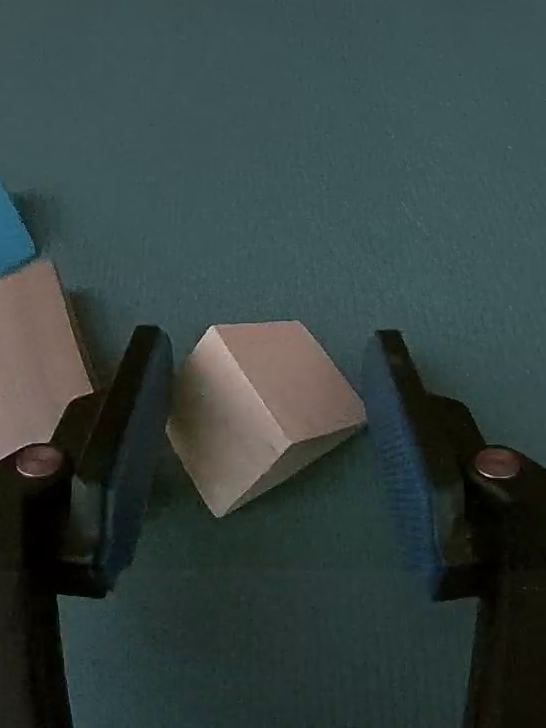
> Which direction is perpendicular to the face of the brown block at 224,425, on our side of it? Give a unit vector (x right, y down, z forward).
(-0.54, 0.10, -0.84)
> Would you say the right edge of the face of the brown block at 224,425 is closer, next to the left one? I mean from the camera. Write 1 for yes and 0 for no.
1
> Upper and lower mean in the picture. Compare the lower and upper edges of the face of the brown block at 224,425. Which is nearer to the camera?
Upper
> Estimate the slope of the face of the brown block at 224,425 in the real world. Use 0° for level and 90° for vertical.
40°
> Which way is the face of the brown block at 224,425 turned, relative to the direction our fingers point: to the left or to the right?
Left
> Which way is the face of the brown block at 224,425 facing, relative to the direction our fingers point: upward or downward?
Up
